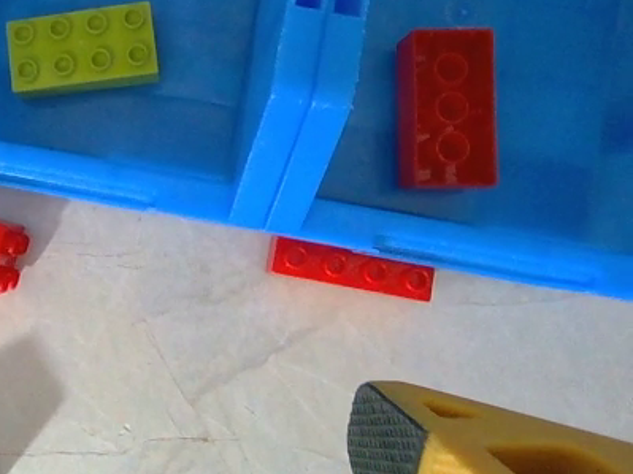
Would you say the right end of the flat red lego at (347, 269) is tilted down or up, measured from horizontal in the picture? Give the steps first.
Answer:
Ends: right (432, 286); left (269, 254)
Result: Down
